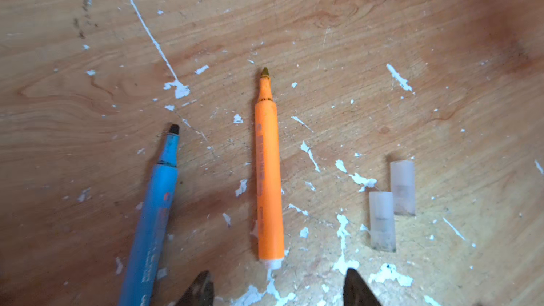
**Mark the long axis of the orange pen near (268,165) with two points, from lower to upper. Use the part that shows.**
(271,270) and (265,67)

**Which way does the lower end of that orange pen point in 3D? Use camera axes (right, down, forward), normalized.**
x=0.04, y=0.98, z=-0.21

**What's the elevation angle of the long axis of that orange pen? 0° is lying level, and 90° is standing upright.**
0°.

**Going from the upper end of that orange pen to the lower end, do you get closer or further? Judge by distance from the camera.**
Closer.

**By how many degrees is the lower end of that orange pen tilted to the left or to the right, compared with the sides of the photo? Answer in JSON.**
{"direction": "right", "degrees": 2}

